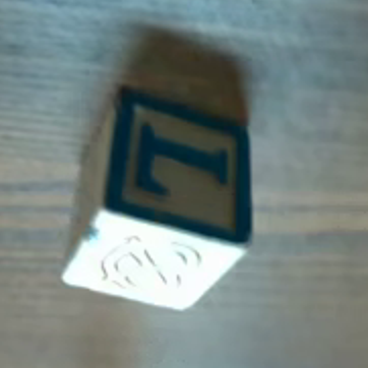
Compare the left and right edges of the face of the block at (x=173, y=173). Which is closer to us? the left edge
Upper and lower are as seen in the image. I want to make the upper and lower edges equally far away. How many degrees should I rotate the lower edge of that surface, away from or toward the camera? turn it away from the camera by 36 deg
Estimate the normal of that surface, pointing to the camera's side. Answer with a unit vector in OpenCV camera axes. [0.40, -0.53, -0.75]
